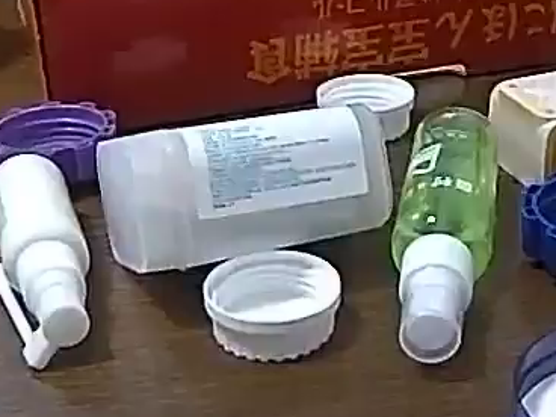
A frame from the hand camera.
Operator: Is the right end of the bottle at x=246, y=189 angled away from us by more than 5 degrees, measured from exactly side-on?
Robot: Yes.
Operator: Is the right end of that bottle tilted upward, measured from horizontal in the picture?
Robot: Yes.
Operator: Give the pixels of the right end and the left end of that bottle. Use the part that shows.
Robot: x=387, y=154 and x=105, y=222
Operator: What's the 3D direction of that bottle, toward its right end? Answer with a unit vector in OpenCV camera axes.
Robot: x=0.94, y=-0.23, z=0.26
